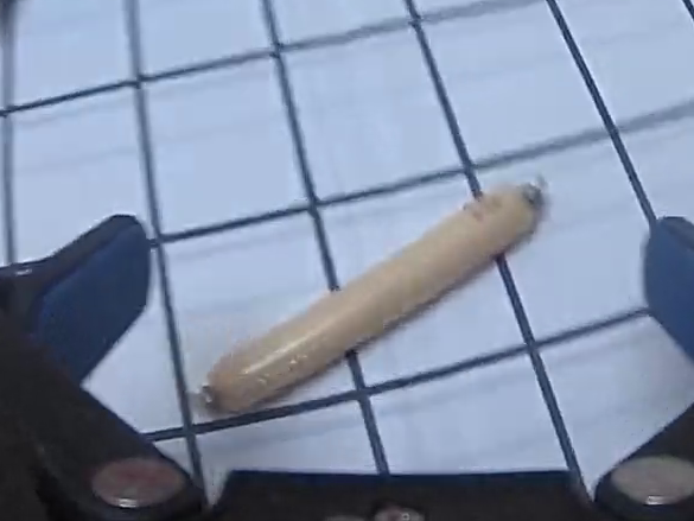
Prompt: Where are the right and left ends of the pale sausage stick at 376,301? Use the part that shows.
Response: 543,187 and 205,408

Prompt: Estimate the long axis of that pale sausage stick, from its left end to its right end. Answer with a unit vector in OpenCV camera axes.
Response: x=0.83, y=-0.54, z=0.16

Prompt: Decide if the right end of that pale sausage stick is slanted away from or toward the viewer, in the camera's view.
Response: away

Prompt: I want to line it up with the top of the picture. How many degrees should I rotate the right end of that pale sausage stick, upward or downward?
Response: turn it down by 33 degrees

